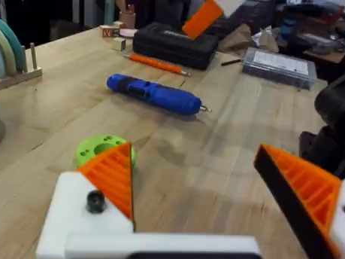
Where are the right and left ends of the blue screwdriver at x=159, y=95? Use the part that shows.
x=211, y=111 and x=107, y=79
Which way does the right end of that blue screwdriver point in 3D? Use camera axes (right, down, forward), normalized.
(0.93, 0.32, -0.20)
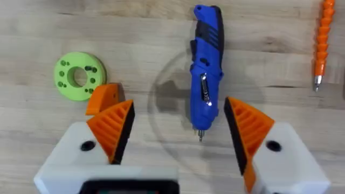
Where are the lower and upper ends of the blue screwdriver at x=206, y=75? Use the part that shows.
x=201, y=141 and x=211, y=4
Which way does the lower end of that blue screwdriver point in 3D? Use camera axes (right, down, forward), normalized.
(-0.06, 0.99, 0.08)
